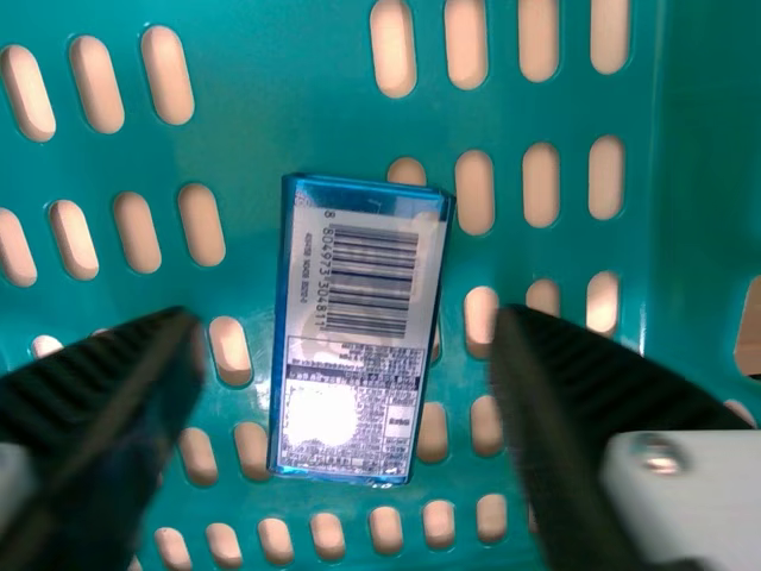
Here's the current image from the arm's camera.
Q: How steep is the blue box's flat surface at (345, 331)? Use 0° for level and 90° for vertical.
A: 2 degrees.
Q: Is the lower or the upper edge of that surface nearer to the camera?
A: Upper.
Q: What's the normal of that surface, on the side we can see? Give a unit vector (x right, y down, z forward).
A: (0.03, 0.29, -0.96)
